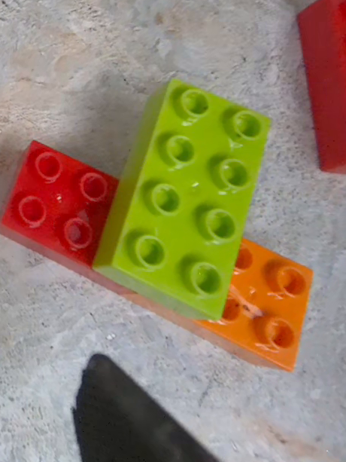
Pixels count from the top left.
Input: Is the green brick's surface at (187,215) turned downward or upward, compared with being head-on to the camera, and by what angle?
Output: upward by 12°
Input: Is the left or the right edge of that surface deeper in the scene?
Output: the right edge
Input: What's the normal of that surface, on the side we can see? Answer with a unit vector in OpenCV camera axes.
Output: (0.36, -0.17, -0.92)
